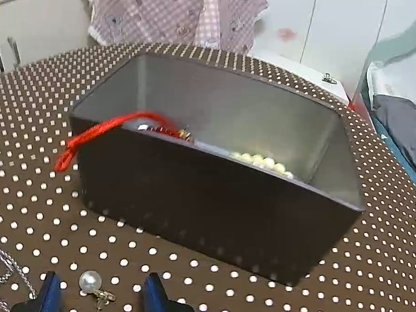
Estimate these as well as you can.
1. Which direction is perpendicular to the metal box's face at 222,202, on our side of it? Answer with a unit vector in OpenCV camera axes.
x=-0.22, y=0.58, z=-0.79
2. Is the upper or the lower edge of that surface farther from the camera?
Lower
